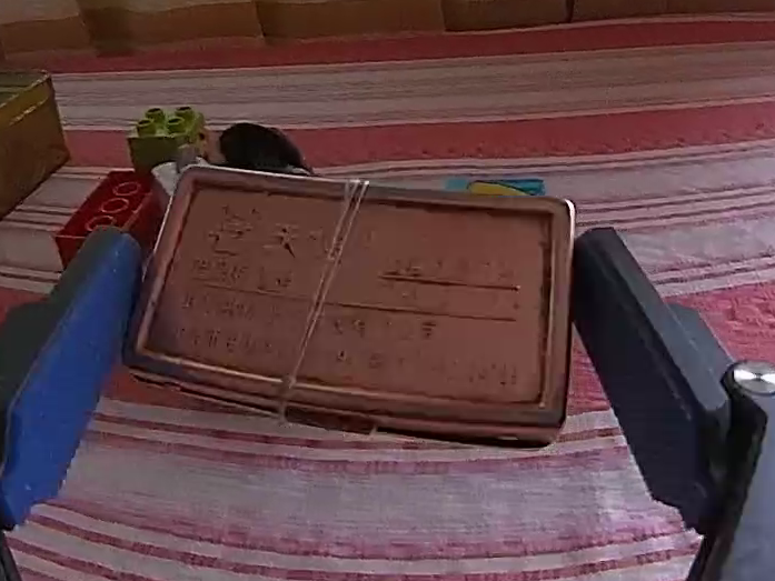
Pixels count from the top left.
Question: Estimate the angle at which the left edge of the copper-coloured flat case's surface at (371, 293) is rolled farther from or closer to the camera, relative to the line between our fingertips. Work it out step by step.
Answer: Normal (right, down, forward): [-0.07, -0.35, -0.94]
Line between the fingertips: [1.00, -0.01, 0.06]
Result: 7° farther from the camera

